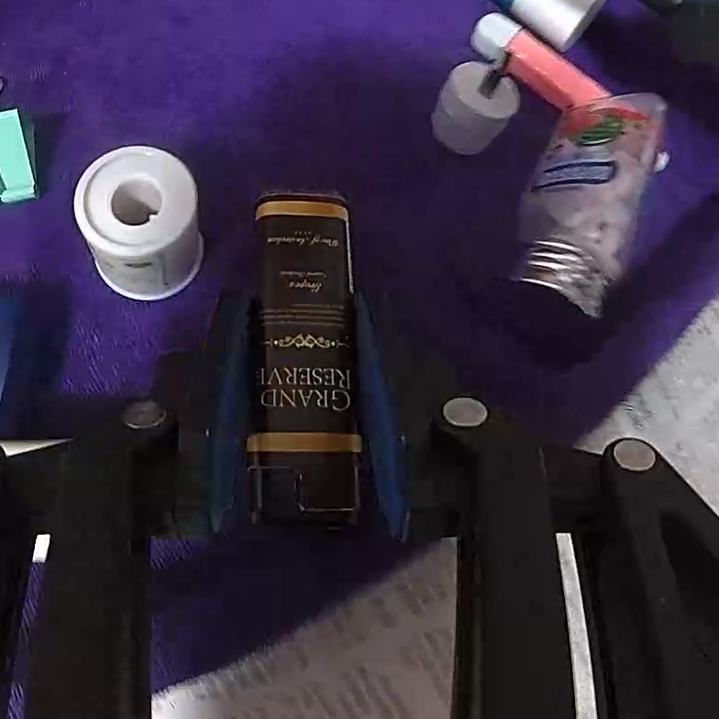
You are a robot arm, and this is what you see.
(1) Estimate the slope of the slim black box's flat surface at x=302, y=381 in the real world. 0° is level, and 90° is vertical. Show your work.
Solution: Normal (right, down, forward): [0.17, -0.30, -0.94]
Up: [0.21, -0.22, -0.95]
Result: 5 deg
